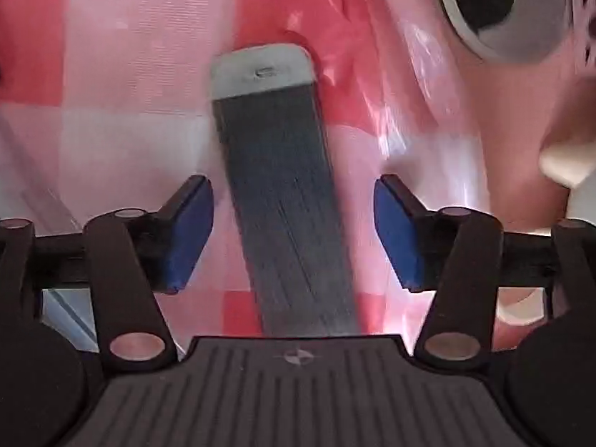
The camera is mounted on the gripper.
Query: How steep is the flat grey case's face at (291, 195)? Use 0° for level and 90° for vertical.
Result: 6°
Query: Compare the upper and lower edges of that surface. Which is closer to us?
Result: The upper edge
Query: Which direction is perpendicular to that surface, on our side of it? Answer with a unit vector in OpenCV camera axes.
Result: [0.04, 0.23, -0.97]
